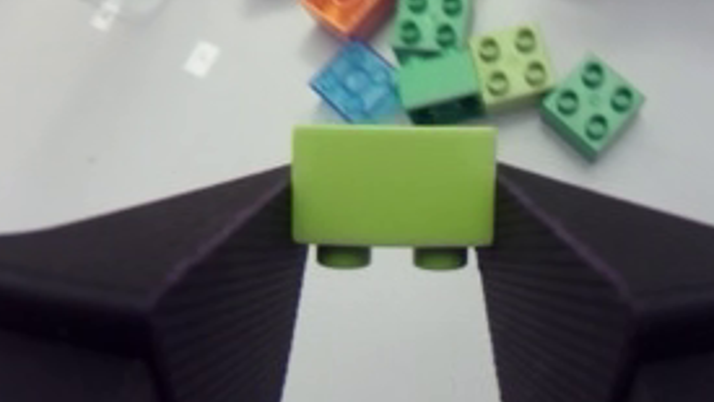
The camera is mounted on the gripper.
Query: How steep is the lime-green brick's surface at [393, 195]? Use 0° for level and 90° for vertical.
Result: 27°
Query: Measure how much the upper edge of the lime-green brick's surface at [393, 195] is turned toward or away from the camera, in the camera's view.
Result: 13° toward the camera
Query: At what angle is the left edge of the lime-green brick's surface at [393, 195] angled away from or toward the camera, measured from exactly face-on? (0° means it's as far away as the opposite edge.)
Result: 0°
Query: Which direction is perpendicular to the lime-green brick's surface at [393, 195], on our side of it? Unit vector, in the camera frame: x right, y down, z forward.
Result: [-0.07, 0.23, -0.97]
